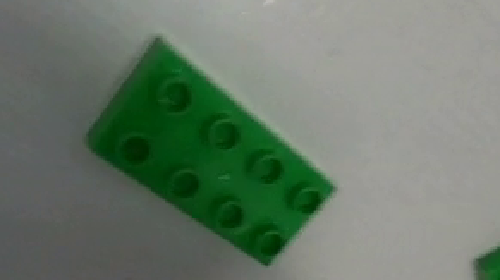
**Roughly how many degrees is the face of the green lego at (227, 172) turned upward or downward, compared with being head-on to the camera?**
25 deg downward.

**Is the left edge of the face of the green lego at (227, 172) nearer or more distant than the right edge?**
Nearer.

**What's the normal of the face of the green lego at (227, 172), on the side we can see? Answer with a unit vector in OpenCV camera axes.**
(0.29, 0.37, -0.88)

